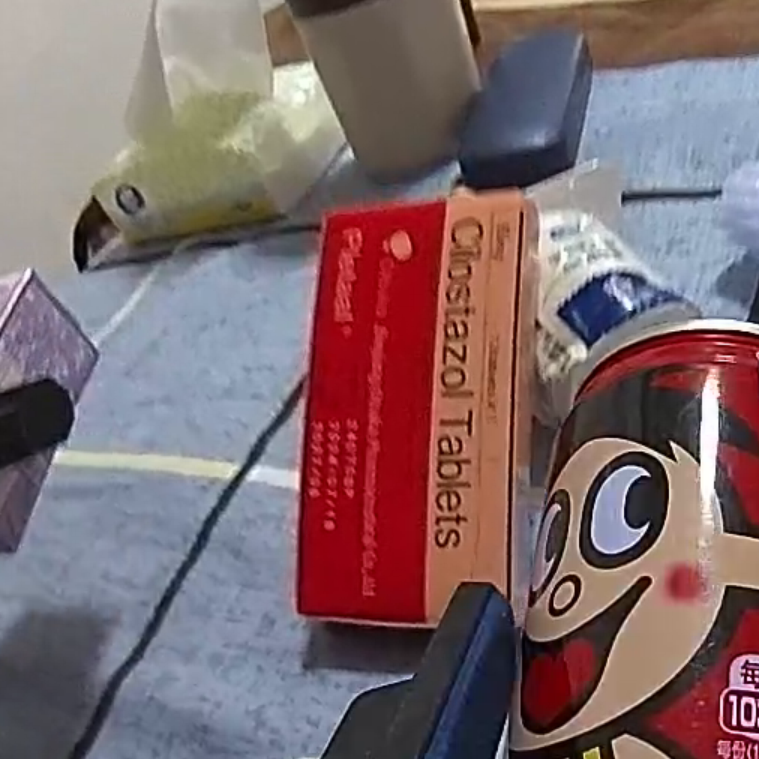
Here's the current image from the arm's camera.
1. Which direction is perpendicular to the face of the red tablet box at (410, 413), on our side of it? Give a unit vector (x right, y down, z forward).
[-0.42, -0.23, -0.88]
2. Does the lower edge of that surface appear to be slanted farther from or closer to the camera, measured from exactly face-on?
Closer to the camera
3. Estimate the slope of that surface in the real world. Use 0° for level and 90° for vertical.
36°
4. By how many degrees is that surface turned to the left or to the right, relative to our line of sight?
23° to the left
